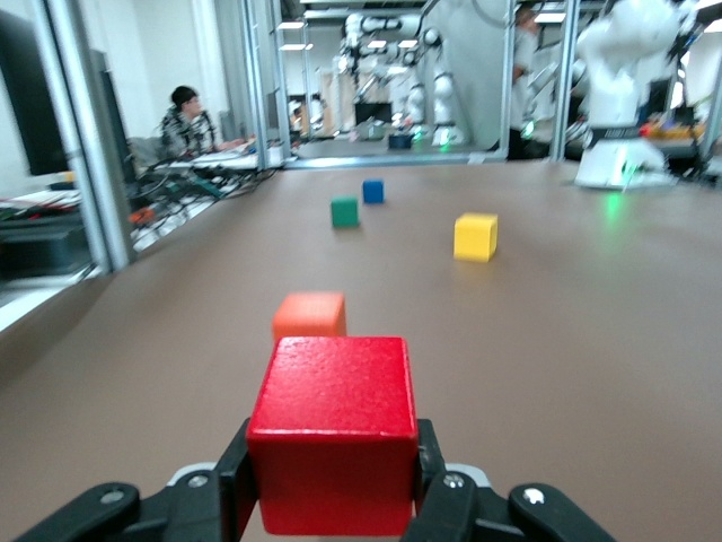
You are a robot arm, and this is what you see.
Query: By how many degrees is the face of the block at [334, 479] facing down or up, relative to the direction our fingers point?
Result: 20 degrees down
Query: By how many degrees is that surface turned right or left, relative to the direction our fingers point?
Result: 1 degree left
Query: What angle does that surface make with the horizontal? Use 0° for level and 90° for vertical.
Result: 85 degrees
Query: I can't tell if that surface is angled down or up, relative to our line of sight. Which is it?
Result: Down
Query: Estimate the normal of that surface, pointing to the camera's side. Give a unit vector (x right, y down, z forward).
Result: [-0.03, 0.41, -0.91]
